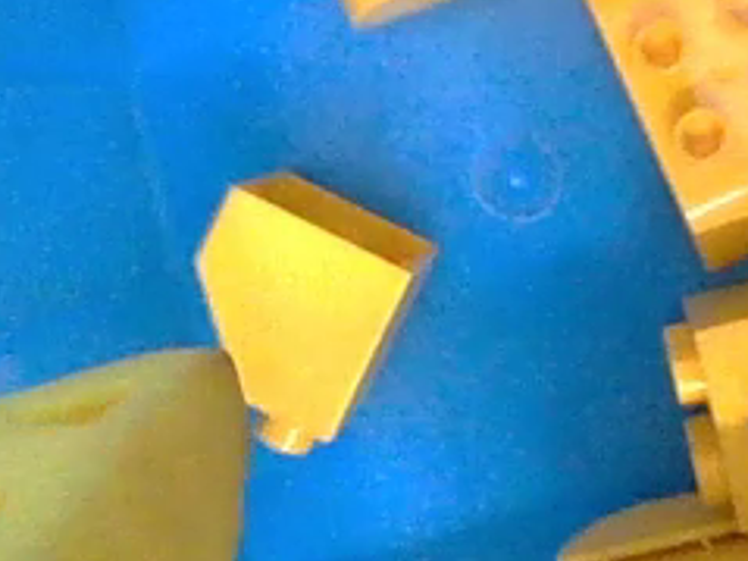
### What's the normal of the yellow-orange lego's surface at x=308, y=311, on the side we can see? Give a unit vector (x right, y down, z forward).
x=-0.15, y=0.08, z=-0.99

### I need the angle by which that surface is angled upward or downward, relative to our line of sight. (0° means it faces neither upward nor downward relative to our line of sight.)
Down by 6°

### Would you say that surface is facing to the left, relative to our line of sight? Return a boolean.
True

